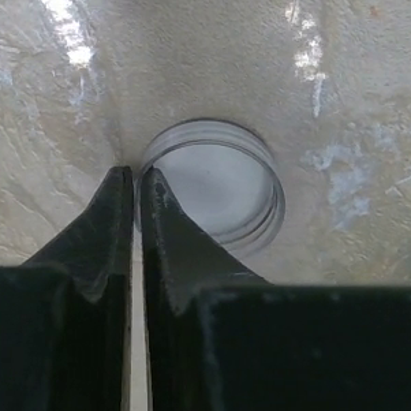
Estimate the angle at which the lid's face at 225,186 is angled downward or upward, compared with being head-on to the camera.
Down by 31 deg
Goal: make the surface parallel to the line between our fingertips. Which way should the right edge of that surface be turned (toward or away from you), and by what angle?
Turn it away from me by 2 deg
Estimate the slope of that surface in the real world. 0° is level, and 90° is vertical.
2 deg
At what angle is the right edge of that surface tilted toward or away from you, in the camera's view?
Away by 7 deg
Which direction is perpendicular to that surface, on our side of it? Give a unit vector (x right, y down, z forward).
(0.06, 0.54, -0.84)
